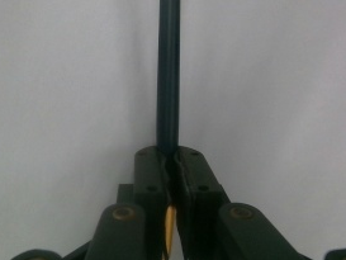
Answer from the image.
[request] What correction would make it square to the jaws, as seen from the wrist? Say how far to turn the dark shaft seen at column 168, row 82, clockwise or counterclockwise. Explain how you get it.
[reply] Ends: upper column 169, row 0; lower column 167, row 155
Axis, lower to upper (right, down, forward): (0.01, -1.00, 0.00)
Fingers: (-0.11, -0.22, 0.97)
Result: turn it counterclockwise by 1 degree
